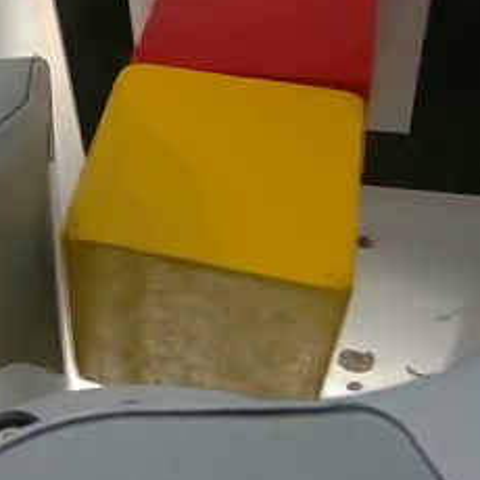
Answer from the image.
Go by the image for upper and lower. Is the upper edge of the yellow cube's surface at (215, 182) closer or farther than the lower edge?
farther

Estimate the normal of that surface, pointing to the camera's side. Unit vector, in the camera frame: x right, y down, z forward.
x=0.06, y=-0.61, z=-0.79

